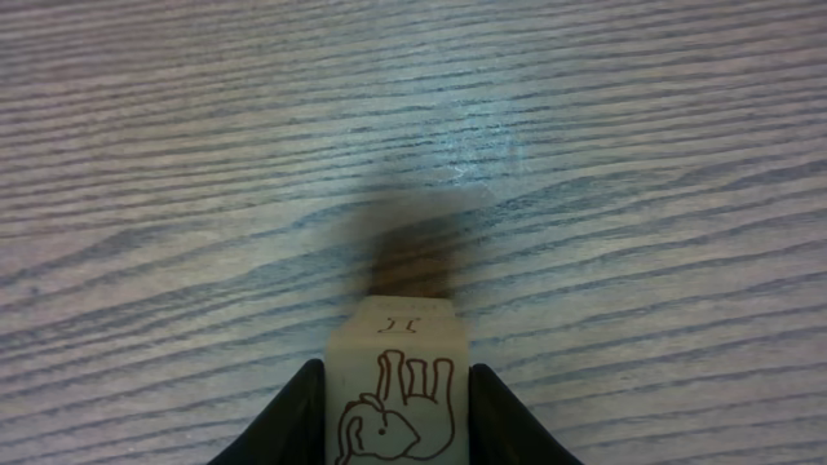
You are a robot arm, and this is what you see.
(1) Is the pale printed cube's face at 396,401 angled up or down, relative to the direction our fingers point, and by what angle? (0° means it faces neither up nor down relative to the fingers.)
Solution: 31° up
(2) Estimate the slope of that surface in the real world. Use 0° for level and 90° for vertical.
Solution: 8°
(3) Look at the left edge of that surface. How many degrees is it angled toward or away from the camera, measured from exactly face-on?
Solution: 2° away from the camera
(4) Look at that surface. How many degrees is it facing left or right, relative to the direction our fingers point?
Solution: 0°
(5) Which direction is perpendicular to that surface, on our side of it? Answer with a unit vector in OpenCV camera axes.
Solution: [0.01, -0.11, -0.99]
